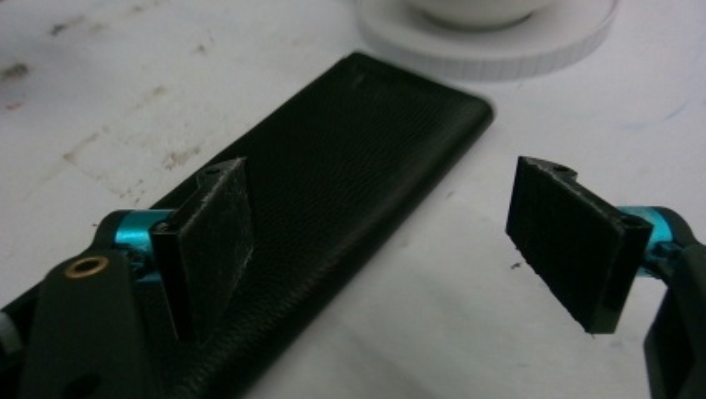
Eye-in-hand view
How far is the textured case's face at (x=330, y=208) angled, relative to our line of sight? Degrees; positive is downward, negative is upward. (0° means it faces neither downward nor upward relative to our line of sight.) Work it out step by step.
Normal (right, down, forward): (-0.14, -0.58, -0.80)
Result: -35
